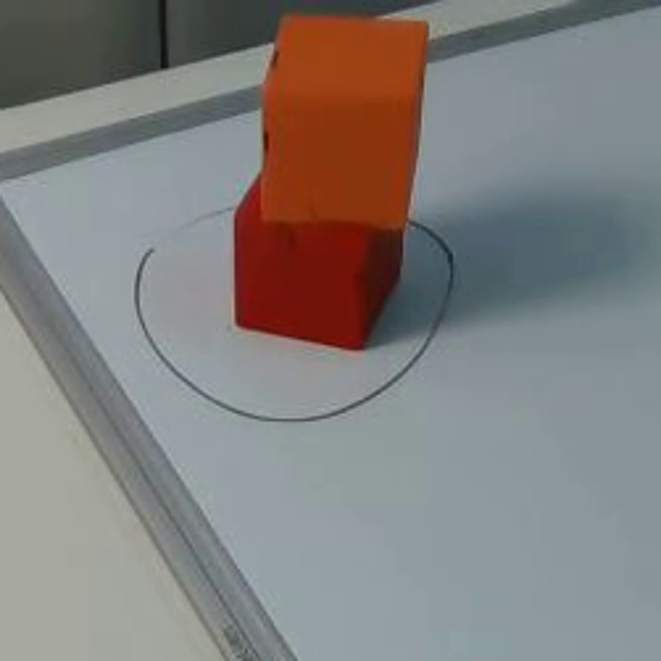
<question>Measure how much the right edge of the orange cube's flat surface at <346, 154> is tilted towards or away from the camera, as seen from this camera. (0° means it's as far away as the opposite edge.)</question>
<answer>11 degrees towards the camera</answer>
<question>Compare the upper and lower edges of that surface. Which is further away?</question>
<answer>The lower edge</answer>
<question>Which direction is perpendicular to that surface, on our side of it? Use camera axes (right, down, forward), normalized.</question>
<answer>x=-0.18, y=0.58, z=-0.80</answer>
